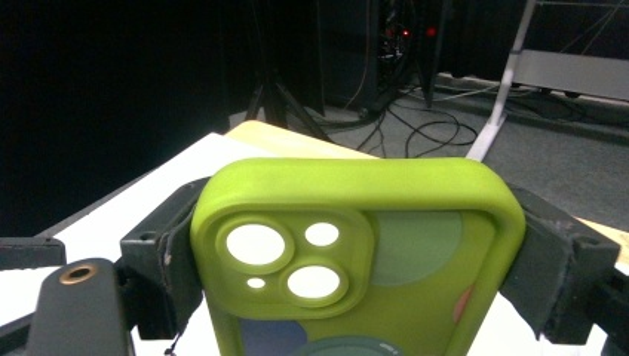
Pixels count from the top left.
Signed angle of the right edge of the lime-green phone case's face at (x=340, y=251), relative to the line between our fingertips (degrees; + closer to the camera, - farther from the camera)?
-2

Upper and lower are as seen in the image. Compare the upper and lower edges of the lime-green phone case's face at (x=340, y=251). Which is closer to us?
upper

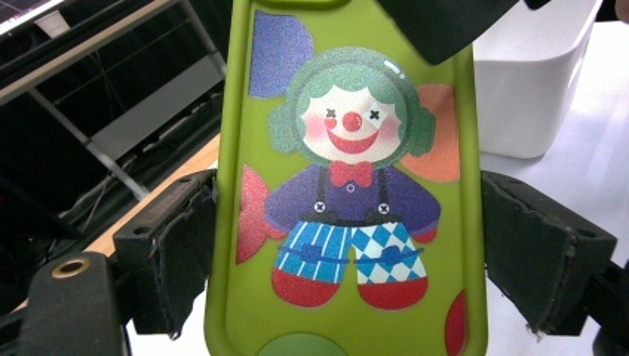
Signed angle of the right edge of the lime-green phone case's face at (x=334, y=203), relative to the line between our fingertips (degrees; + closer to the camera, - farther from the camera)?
1

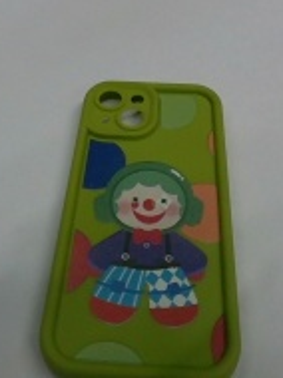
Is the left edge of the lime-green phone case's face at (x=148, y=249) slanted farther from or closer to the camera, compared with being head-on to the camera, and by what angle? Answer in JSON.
{"direction": "closer", "degrees": 2}

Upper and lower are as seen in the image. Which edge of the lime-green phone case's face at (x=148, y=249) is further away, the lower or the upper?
upper

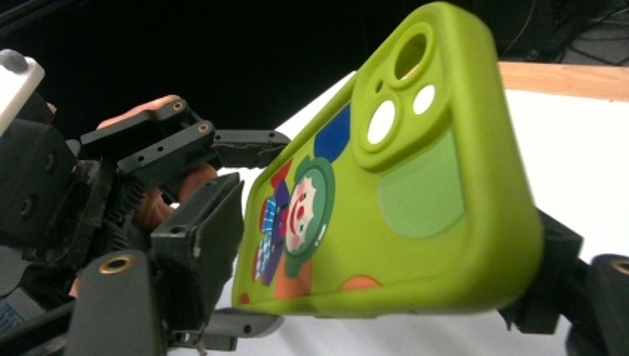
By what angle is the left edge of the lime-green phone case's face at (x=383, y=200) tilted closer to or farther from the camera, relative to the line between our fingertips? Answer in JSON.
{"direction": "farther", "degrees": 62}

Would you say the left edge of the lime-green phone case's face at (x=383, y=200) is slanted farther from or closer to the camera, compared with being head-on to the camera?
farther

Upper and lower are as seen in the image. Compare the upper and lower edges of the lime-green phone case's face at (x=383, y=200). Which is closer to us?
lower

